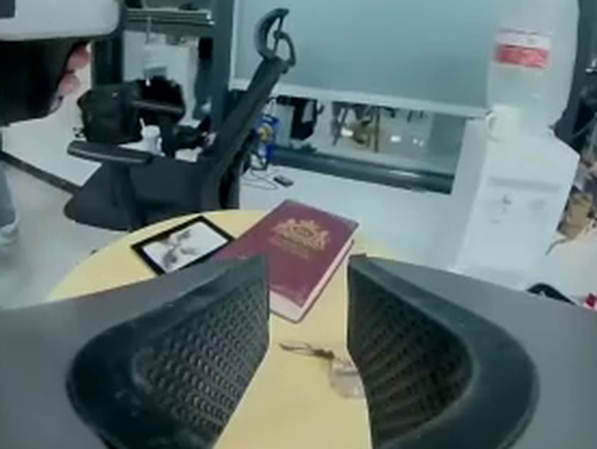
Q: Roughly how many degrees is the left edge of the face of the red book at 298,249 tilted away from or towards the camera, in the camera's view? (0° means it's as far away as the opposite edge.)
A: 7 degrees towards the camera
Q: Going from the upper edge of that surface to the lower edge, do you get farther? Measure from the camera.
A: nope
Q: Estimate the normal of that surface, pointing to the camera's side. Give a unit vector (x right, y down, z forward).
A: x=0.07, y=-0.81, z=-0.58
